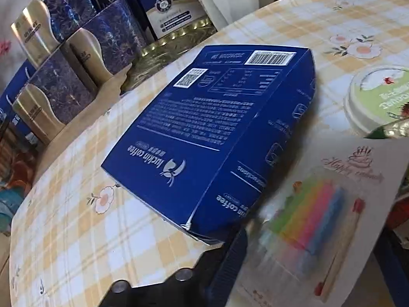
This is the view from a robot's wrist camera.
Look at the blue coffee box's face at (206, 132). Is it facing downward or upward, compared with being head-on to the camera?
Up.
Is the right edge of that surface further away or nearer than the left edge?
Nearer.
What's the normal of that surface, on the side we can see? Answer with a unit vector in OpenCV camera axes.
x=-0.44, y=-0.60, z=-0.66
